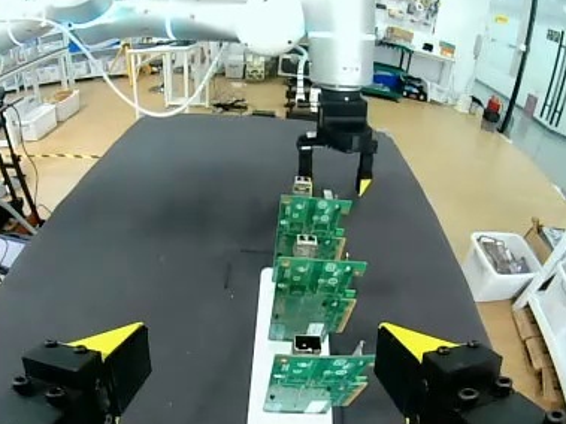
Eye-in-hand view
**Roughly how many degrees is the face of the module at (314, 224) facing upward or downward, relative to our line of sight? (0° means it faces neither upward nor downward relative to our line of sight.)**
Down by 38°.

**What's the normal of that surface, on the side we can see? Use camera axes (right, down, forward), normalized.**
[-0.03, 0.58, -0.82]

